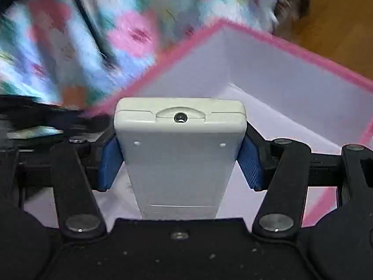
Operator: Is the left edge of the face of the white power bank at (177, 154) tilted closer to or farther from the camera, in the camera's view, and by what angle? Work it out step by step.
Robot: Normal (right, down, forward): (0.00, 0.79, -0.61)
Result: farther from the camera by 2°
